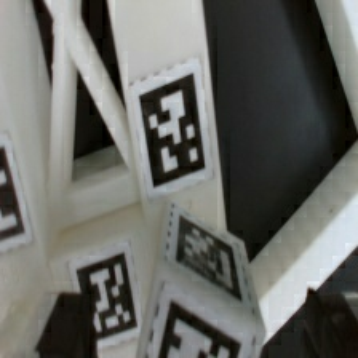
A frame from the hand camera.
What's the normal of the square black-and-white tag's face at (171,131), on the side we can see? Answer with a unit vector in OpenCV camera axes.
(-0.02, 0.30, -0.95)
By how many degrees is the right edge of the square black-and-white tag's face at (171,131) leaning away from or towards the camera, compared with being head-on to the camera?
3 deg towards
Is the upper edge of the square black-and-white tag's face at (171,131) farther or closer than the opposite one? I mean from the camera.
Closer
